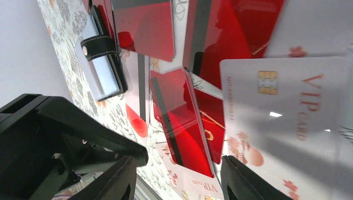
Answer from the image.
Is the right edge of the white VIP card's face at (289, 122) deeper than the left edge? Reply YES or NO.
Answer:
NO
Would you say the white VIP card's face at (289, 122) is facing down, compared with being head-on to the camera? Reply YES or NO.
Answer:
YES
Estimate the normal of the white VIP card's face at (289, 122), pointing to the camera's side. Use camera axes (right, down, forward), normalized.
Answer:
x=-0.75, y=0.32, z=-0.57
